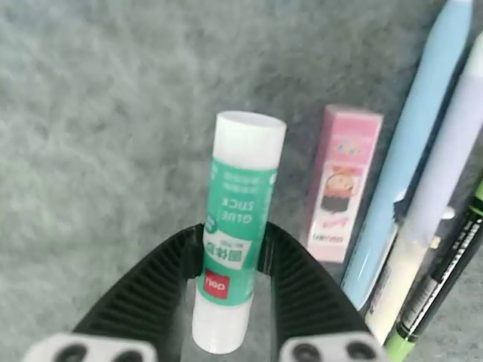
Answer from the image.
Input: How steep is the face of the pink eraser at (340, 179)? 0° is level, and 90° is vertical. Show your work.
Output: Normal (right, down, forward): x=-0.06, y=0.38, z=-0.92
Up: x=-0.05, y=0.37, z=-0.93
Result: 0°.
